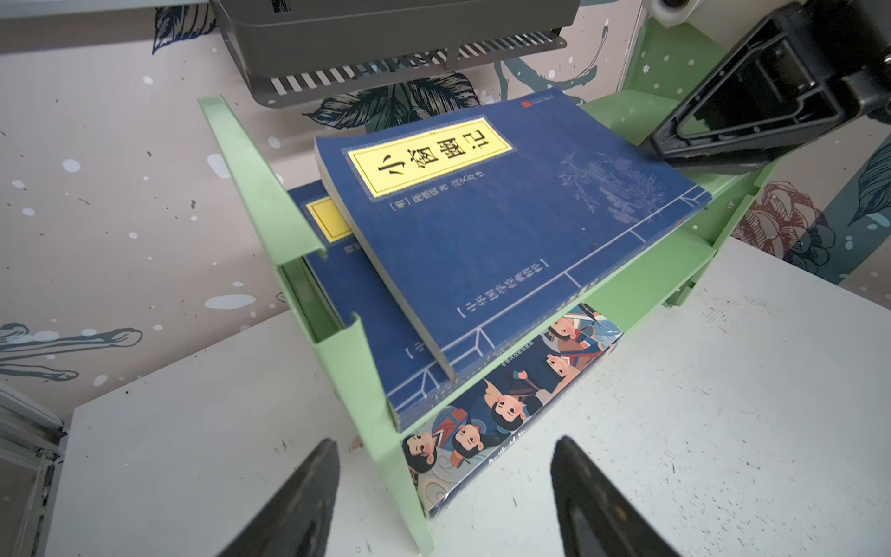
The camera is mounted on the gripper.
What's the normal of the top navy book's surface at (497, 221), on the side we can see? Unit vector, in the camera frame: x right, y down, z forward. [0.12, -0.57, -0.82]
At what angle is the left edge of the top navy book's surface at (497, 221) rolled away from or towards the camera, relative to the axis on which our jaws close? 6° towards
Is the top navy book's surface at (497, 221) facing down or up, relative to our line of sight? Up
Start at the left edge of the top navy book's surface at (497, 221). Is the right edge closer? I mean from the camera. No
